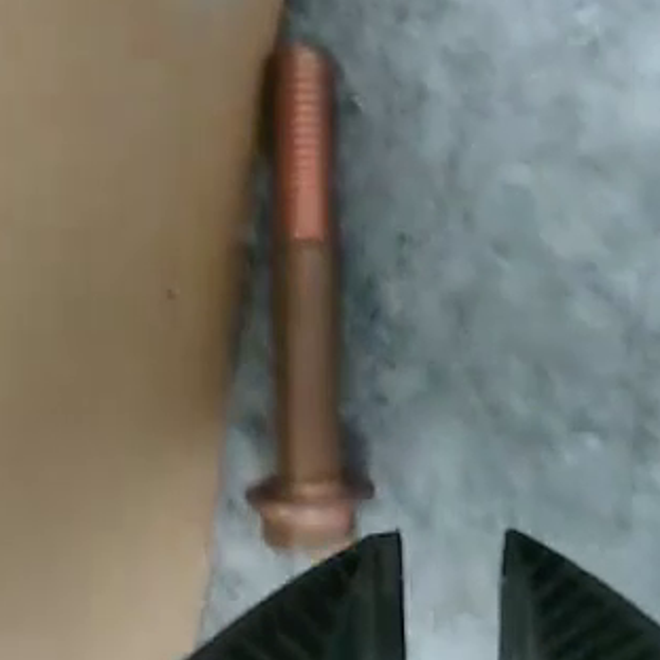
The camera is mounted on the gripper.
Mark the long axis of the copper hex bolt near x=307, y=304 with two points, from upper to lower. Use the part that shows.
x=304, y=45 and x=309, y=549
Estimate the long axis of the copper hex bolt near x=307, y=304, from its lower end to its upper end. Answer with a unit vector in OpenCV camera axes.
x=0.00, y=-1.00, z=-0.06
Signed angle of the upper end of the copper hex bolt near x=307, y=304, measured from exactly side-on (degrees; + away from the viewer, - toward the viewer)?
-2
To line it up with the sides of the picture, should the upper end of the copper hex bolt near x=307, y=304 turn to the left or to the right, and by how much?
0 degrees
